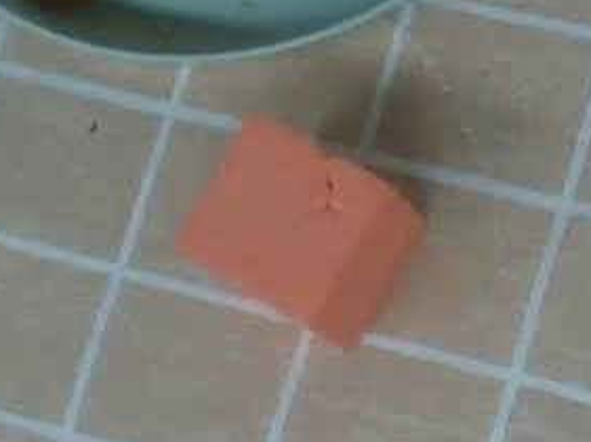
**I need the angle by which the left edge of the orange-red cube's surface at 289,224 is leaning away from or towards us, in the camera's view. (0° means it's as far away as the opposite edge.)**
19 degrees away

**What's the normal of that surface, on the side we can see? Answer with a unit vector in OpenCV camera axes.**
(-0.32, -0.20, -0.93)

